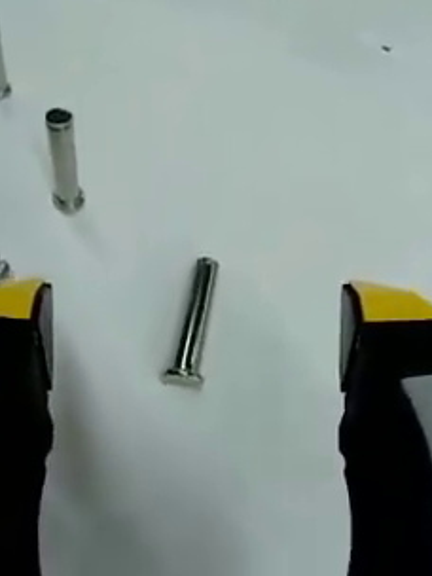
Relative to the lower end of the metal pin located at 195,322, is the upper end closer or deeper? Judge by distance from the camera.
deeper
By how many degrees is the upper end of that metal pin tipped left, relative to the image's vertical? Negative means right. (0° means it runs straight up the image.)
-12
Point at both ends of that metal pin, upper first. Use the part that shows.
209,258 and 180,386
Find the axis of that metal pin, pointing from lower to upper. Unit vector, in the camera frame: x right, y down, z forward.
(0.16, -0.88, 0.45)
